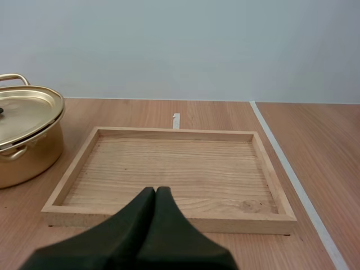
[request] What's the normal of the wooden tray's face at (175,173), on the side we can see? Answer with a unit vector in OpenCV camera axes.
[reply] (0.01, -0.81, -0.58)
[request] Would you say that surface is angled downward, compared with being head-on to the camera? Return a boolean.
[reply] False
